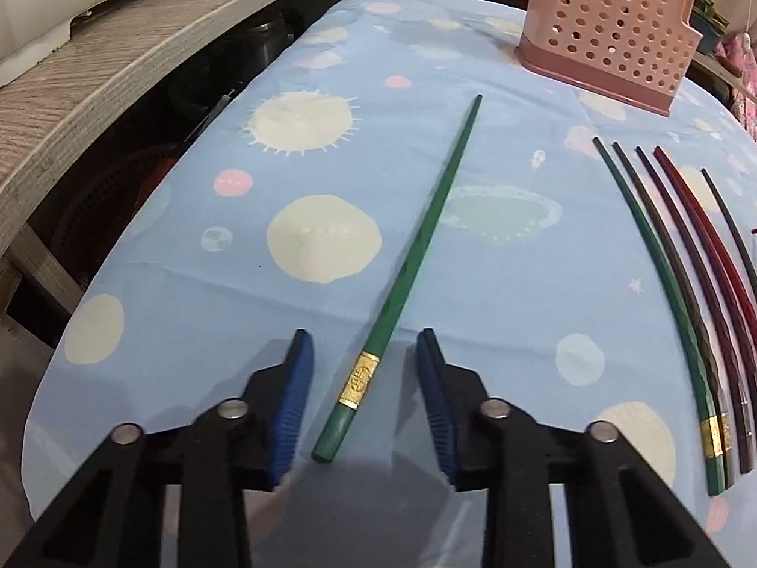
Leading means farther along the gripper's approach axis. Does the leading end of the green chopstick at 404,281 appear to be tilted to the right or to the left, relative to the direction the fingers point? to the right
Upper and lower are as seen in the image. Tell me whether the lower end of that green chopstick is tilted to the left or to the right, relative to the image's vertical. to the left
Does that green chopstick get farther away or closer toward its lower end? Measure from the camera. closer
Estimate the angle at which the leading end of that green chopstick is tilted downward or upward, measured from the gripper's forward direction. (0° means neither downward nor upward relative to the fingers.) upward by 36 deg
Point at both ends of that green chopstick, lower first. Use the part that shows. 318,462 and 479,94
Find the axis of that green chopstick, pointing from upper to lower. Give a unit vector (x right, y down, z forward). x=-0.37, y=0.77, z=-0.51
